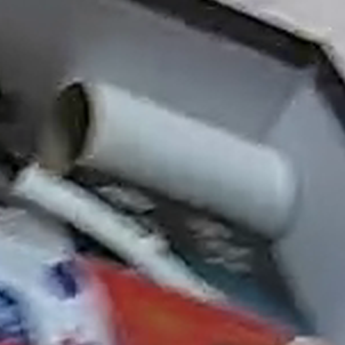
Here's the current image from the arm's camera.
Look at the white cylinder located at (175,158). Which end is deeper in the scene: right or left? right
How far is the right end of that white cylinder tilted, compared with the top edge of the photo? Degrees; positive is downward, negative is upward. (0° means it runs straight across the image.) 21
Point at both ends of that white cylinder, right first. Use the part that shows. (297,206) and (51,112)
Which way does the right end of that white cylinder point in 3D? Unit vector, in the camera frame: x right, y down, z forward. (0.78, 0.27, 0.56)
